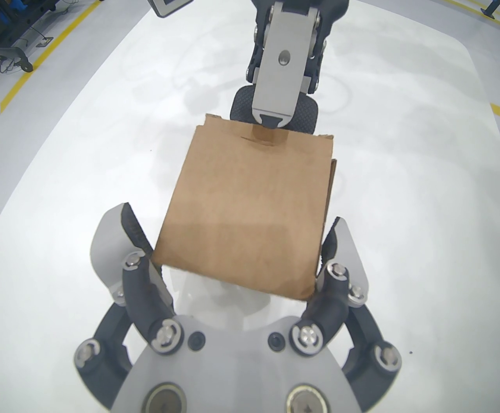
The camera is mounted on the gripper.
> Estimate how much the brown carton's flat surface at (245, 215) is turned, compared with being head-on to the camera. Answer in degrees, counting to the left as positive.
-3
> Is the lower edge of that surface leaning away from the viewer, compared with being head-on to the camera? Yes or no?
no
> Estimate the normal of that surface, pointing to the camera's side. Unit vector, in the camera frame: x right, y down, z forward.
(0.07, -0.35, -0.93)
